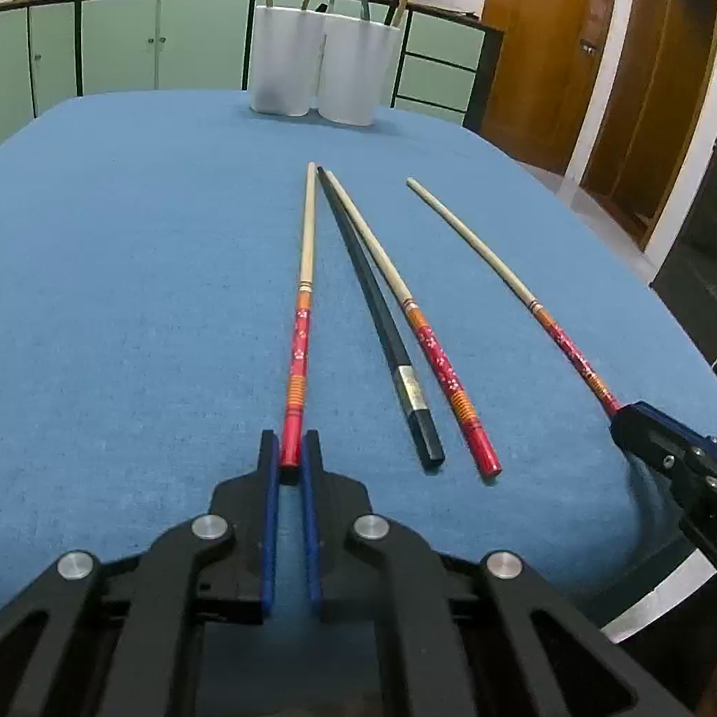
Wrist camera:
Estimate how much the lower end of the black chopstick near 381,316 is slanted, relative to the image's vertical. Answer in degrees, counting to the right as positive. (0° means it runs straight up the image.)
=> 21
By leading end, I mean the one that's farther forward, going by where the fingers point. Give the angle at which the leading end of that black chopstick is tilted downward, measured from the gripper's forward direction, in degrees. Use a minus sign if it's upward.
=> -28
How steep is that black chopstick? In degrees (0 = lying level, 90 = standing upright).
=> 1 deg
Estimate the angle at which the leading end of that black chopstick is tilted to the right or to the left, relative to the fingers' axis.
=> left by 6 deg
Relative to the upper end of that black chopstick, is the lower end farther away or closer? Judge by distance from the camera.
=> closer
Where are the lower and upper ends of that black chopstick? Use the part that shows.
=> 435,468 and 318,167
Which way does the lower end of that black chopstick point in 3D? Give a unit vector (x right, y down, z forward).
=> [0.21, 0.72, -0.67]
